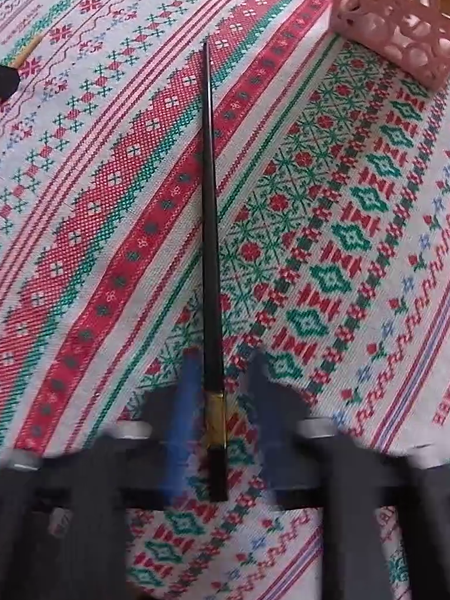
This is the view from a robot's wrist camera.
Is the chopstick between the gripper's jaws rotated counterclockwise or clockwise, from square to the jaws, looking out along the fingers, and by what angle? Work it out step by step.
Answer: Ends: upper (206,38); lower (219,501)
Axis, lower to upper (right, down, forward): x=-0.04, y=-0.98, z=0.18
Fingers: x=-0.01, y=-0.33, z=0.94
Result: counterclockwise by 2°
